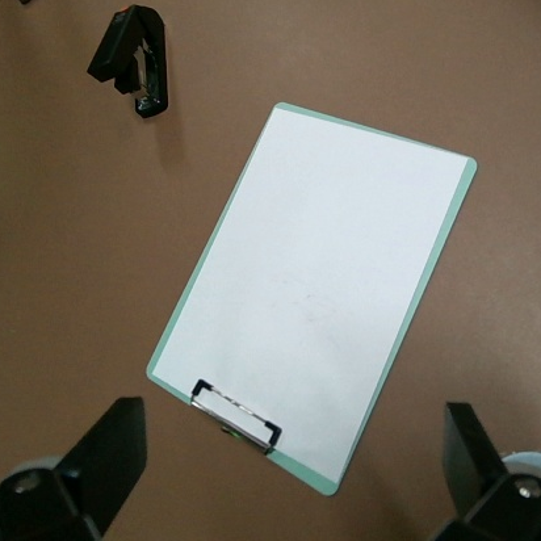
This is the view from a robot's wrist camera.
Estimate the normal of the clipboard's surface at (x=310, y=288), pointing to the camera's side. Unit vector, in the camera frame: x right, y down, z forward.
[-0.45, -0.20, -0.87]
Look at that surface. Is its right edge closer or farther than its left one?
Closer.
